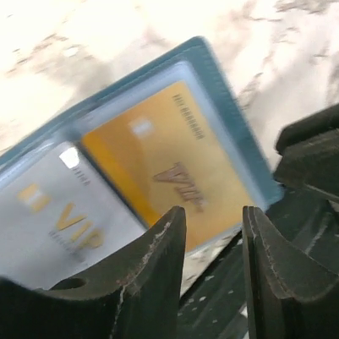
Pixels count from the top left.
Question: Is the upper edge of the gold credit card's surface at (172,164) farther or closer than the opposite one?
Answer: closer

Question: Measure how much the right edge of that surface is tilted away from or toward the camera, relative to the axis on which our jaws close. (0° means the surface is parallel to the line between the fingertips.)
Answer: away from the camera by 12 degrees

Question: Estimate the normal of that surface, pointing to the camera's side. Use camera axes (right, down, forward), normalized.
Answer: [0.07, 0.41, -0.91]

